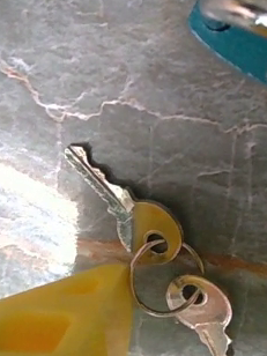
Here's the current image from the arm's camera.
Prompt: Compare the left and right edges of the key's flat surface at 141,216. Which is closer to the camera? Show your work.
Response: Normal (right, down, forward): x=-0.35, y=0.30, z=-0.89
Result: The right edge.

